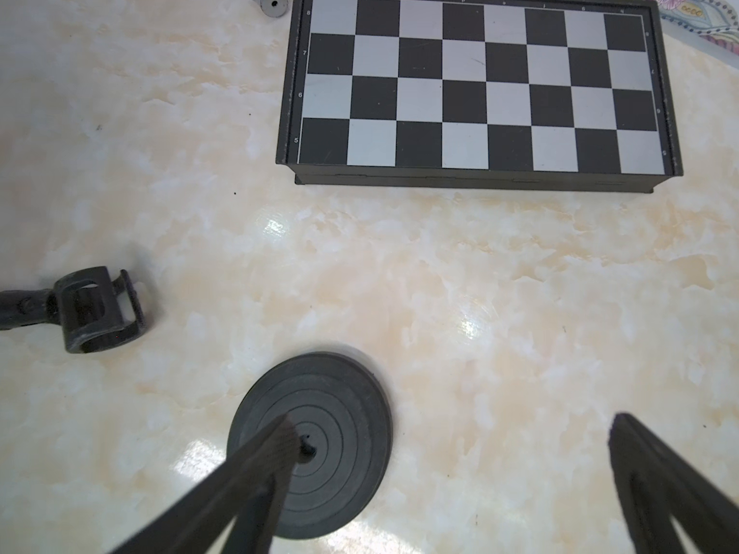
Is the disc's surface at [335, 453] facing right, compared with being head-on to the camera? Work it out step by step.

Normal (right, down, forward): x=-0.16, y=-0.08, z=-0.98
Result: no

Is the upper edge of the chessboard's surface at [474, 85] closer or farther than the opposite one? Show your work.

Normal (right, down, forward): x=-0.16, y=-0.11, z=-0.98
Result: farther

